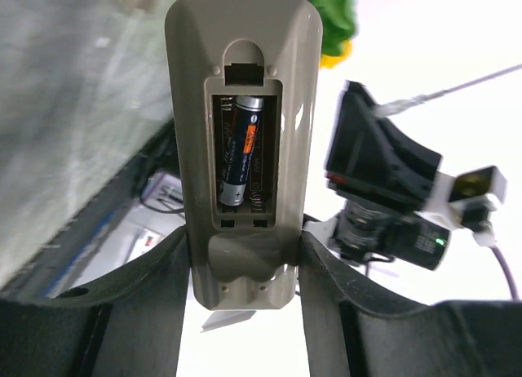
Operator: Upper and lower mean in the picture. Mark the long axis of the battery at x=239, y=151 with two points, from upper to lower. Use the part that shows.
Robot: x=251, y=95 and x=228, y=205
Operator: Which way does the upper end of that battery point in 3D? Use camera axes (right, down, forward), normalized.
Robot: x=0.22, y=-0.88, z=-0.43
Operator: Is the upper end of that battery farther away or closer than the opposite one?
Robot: closer
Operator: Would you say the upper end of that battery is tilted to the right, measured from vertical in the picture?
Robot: yes
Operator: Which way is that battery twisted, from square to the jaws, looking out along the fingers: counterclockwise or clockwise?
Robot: clockwise
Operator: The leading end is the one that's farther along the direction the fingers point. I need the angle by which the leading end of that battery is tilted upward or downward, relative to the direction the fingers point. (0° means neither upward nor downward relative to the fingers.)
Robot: 67° upward
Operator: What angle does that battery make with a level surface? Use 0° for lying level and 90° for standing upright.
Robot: 15°
